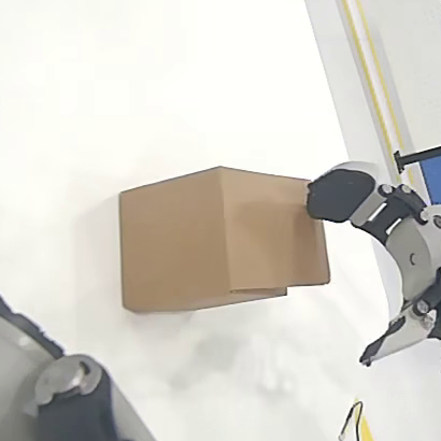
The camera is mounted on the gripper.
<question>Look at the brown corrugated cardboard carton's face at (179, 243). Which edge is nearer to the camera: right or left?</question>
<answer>Right</answer>
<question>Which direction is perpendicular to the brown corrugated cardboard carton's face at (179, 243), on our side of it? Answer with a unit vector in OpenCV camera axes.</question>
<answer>[-0.61, -0.06, -0.79]</answer>
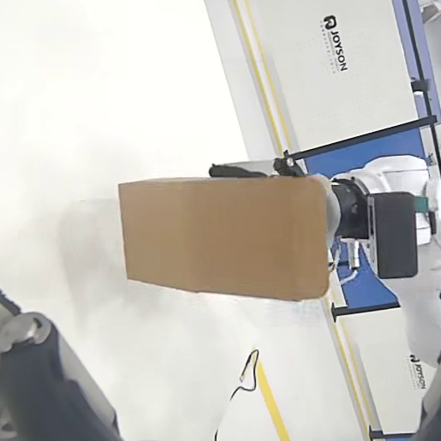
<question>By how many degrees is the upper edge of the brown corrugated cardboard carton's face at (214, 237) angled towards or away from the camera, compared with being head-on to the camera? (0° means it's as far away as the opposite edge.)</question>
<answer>13 degrees towards</answer>
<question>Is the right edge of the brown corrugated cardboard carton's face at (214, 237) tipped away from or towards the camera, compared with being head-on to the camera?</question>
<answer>Towards</answer>
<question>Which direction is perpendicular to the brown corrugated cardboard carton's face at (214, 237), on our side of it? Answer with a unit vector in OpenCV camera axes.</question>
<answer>[-0.47, 0.16, -0.87]</answer>
